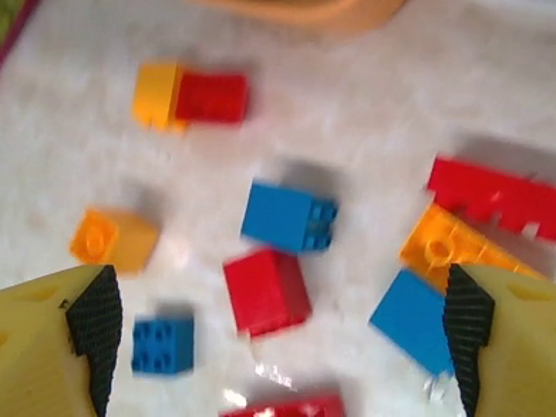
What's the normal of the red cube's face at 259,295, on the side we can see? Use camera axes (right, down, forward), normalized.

x=-0.45, y=-0.07, z=-0.89

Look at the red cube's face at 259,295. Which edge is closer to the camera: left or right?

the right edge

